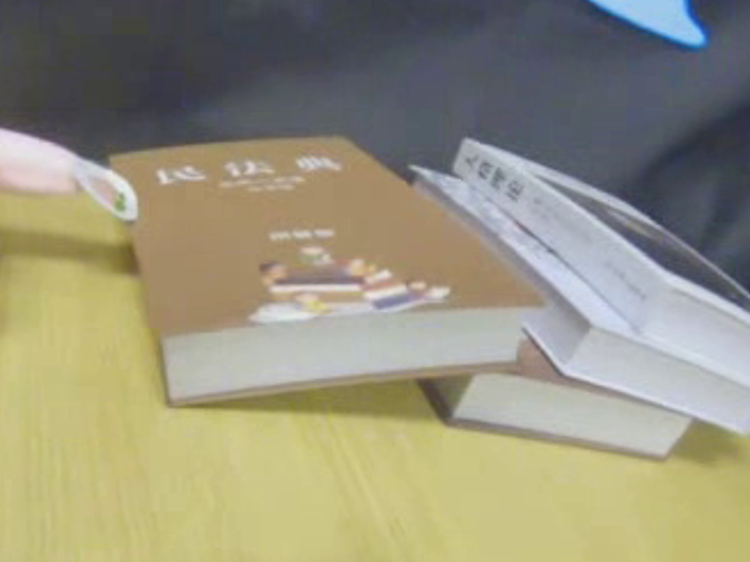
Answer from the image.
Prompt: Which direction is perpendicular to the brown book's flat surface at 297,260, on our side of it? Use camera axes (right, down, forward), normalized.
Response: [0.08, -0.88, -0.46]

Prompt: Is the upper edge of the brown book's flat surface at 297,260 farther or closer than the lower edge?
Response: farther

